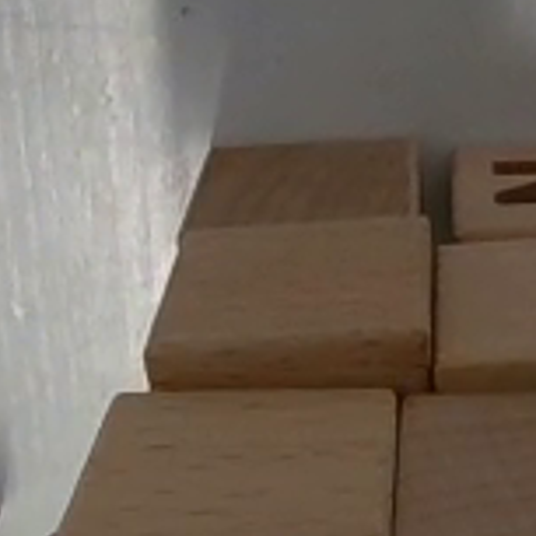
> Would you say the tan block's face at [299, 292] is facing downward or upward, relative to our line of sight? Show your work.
Normal (right, down, forward): (-0.12, -0.88, -0.45)
Result: upward
